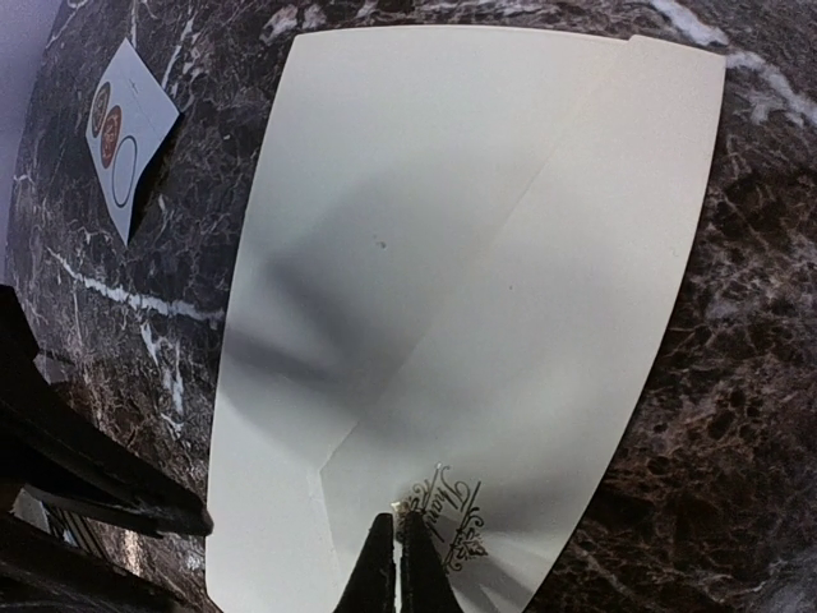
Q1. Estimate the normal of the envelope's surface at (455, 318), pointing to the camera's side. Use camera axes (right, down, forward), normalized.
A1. [-0.50, 0.03, -0.87]

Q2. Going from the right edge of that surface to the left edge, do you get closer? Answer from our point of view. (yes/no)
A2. No

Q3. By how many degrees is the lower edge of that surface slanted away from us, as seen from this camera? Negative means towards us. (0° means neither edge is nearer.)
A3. 3

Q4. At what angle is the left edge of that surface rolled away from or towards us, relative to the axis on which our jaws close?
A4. 31 deg away from us

